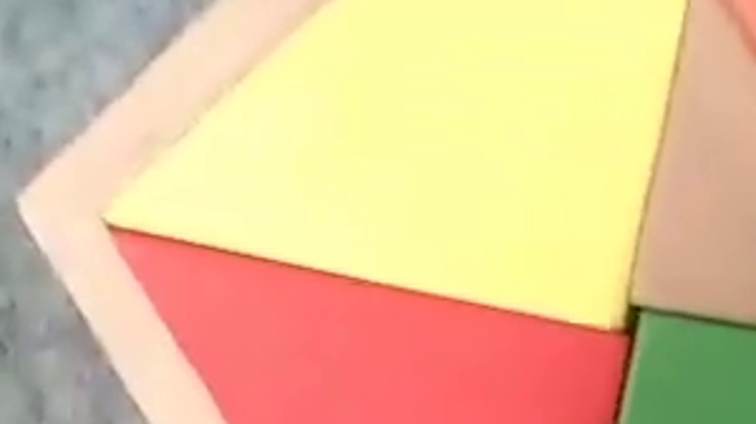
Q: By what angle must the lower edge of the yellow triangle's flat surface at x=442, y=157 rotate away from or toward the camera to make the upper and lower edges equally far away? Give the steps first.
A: Normal (right, down, forward): (-0.45, -0.01, -0.89)
Result: turn it 3° away from the camera
